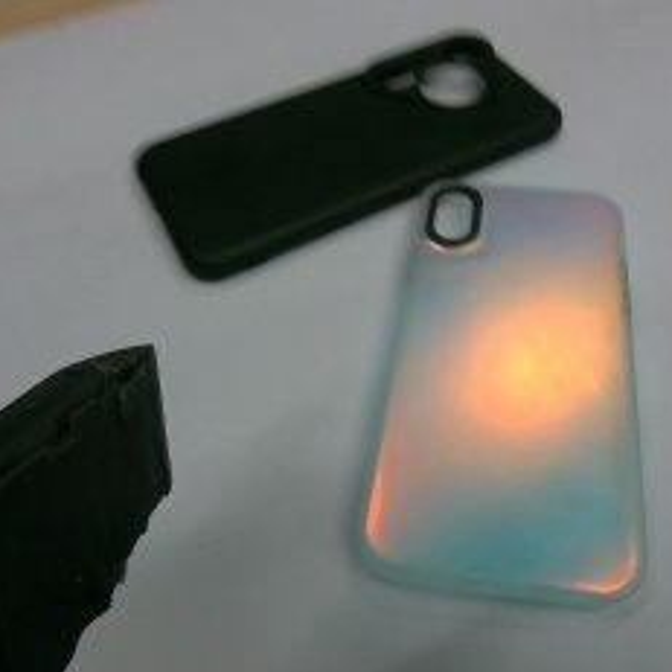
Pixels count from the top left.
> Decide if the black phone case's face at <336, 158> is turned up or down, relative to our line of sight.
up
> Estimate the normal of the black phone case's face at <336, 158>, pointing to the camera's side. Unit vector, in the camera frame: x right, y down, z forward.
(-0.10, -0.55, -0.83)
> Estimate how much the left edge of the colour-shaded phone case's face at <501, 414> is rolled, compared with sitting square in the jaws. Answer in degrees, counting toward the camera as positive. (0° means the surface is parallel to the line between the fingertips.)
0
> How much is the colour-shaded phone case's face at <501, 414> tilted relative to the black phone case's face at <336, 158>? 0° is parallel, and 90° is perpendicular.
1°
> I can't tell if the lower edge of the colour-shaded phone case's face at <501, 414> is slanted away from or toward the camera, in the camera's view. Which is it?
toward
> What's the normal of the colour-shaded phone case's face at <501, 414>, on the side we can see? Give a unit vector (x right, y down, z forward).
(-0.11, -0.57, -0.82)
